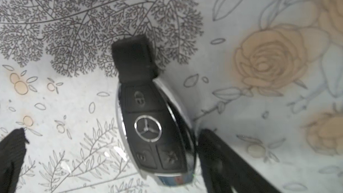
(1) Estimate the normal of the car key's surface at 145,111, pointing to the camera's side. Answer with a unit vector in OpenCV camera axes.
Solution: [-0.05, 0.39, -0.92]
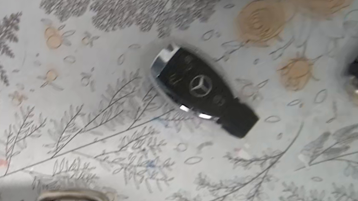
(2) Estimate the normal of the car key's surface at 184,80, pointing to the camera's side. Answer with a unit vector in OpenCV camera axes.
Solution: [0.17, -0.06, -0.98]
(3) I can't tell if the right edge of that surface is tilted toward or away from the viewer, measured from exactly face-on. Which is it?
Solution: Away from the viewer
